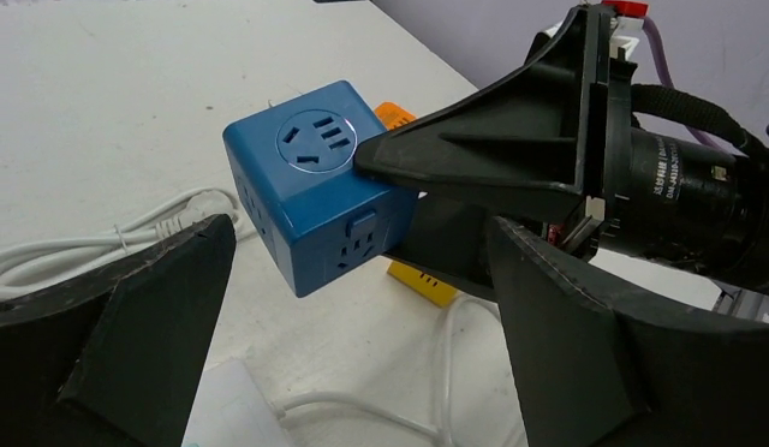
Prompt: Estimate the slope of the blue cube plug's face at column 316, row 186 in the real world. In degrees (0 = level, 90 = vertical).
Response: 18 degrees

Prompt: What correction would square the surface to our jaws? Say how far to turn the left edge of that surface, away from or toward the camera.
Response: turn it 5 degrees away from the camera

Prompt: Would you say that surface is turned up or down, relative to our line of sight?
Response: up

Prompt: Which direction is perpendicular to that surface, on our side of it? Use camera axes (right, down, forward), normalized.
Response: (0.10, -0.46, -0.88)

